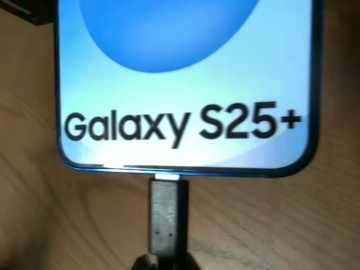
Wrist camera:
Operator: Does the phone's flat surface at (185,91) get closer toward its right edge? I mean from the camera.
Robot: Yes.
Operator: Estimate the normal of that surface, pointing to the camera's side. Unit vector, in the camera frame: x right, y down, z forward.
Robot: x=-0.25, y=-0.02, z=-0.97
